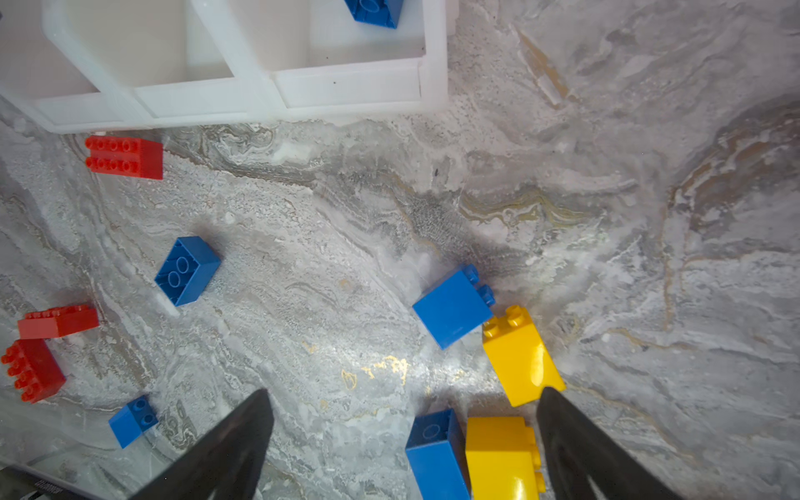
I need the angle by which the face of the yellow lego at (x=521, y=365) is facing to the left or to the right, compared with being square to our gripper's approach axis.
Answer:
Left by 18°
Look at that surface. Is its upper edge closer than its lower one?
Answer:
Yep
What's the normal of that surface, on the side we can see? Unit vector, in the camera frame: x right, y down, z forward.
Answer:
[-0.28, 0.08, -0.96]
